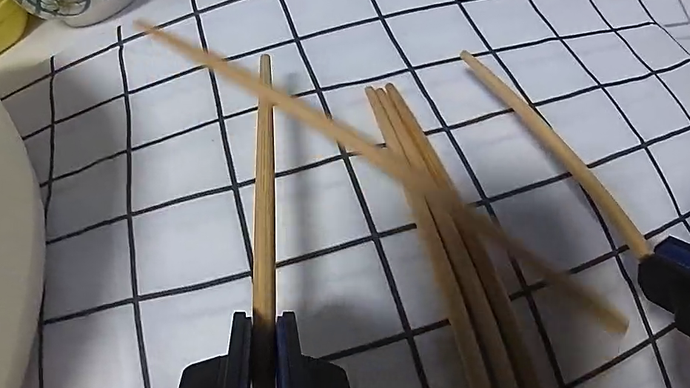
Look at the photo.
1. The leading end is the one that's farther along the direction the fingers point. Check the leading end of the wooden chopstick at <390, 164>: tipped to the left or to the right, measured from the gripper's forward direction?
left
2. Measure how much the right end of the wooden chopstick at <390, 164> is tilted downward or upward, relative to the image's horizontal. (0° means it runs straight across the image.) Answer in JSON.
{"direction": "down", "degrees": 32}
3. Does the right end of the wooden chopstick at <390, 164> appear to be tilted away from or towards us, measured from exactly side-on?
towards
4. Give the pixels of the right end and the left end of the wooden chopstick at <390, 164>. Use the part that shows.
<625, 330> and <135, 23>
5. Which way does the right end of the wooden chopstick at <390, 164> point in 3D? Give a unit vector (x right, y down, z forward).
(0.79, 0.52, -0.33)
